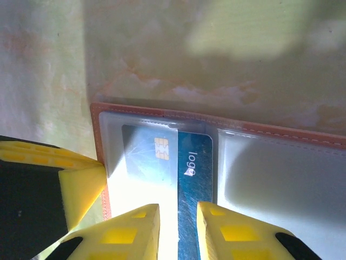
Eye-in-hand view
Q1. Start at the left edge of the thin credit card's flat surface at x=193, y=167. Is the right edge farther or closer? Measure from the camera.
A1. Closer

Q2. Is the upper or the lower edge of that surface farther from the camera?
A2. Lower

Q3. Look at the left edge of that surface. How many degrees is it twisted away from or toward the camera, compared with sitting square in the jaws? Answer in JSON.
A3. {"direction": "away", "degrees": 21}

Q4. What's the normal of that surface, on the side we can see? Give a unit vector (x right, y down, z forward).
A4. x=-0.37, y=0.25, z=-0.90

